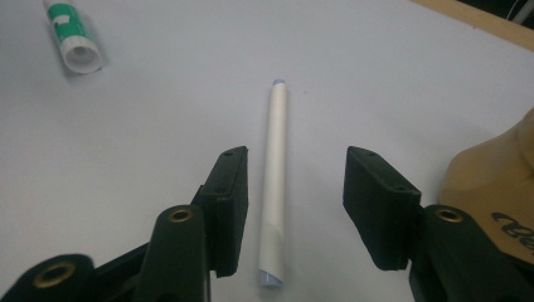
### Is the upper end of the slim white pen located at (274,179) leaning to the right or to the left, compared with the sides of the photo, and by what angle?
3° right.

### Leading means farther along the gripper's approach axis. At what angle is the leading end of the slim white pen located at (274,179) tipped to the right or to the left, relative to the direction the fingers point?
4° right.

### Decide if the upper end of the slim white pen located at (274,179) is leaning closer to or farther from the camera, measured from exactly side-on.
Farther.

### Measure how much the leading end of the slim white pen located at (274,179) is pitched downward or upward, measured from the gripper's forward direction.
37° up.

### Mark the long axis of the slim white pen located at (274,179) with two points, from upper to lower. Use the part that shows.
(279,79) and (269,286)

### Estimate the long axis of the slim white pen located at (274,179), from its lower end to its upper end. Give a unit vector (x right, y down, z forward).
(0.06, -0.81, 0.58)

